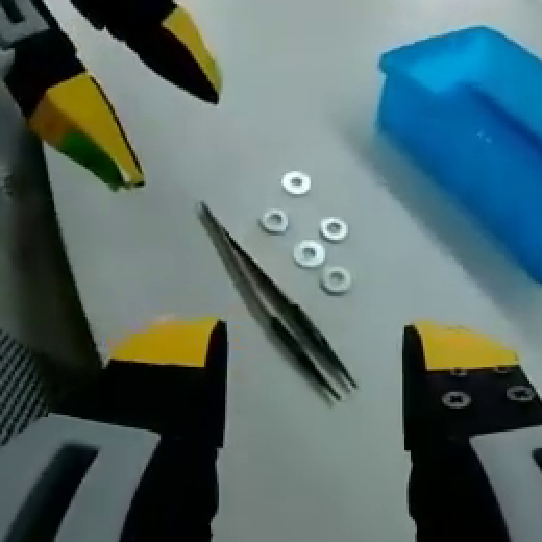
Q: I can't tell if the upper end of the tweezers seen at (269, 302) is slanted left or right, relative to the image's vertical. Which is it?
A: Left
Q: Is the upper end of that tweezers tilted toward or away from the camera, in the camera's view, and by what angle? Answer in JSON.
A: {"direction": "away", "degrees": 21}
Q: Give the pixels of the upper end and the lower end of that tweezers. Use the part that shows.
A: (197, 206) and (347, 393)
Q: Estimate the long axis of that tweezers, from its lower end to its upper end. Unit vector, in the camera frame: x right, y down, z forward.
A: [-0.58, -0.72, 0.39]
